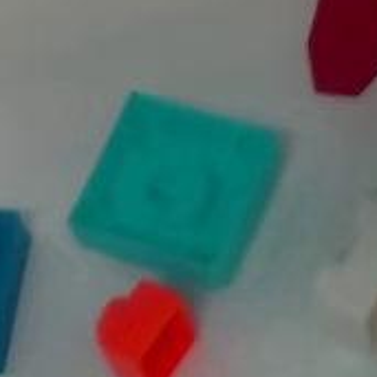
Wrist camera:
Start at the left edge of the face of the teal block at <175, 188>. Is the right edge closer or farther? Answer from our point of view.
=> closer
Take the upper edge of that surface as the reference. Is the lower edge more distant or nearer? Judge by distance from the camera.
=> nearer
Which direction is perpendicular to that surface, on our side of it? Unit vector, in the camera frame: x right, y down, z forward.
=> (-0.15, -0.52, -0.84)
